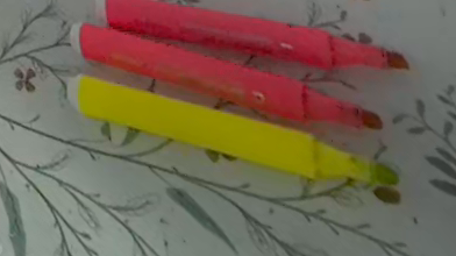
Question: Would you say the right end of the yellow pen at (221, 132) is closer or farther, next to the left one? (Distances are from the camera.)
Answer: closer

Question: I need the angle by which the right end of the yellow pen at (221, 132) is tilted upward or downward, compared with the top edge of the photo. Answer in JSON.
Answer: {"direction": "down", "degrees": 15}

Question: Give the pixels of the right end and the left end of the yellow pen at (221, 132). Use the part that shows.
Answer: (396, 179) and (74, 93)

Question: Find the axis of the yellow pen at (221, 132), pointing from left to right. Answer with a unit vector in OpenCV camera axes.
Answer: (0.98, 0.09, -0.16)

